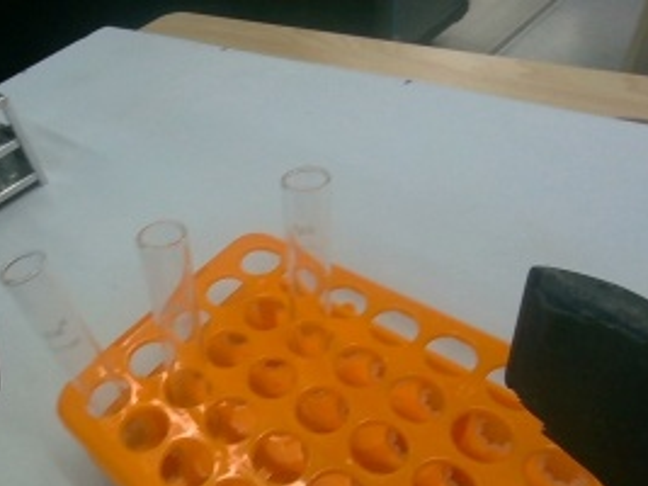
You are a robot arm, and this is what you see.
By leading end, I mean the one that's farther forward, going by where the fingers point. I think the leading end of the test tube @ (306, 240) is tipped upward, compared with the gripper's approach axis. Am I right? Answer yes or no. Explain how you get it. Ends: lower (307, 312); upper (304, 166)
Axis, upper to lower (right, down, forward): [-0.01, 0.62, 0.79]
Fingers: [-0.20, -0.22, 0.95]
Result: no
